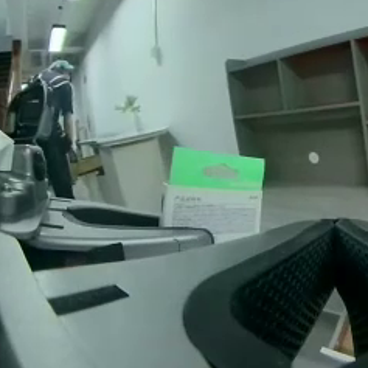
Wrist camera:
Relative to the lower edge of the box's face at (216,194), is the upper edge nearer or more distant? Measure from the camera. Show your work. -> Normal (right, down, forward): (0.17, 0.11, -0.98)
Result: Nearer.
